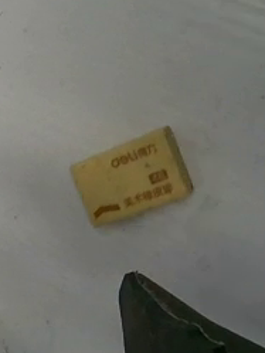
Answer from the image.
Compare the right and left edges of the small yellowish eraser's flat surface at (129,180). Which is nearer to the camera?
right
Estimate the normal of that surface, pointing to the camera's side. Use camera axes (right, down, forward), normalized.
[-0.27, 0.17, -0.95]
